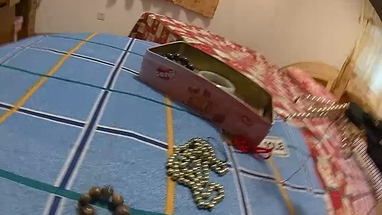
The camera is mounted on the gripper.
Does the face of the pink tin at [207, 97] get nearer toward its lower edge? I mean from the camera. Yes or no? no
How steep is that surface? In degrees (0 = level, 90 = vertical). 88°
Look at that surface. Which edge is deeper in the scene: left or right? left
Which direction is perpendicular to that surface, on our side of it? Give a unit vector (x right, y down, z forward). x=-0.33, y=0.31, z=-0.89
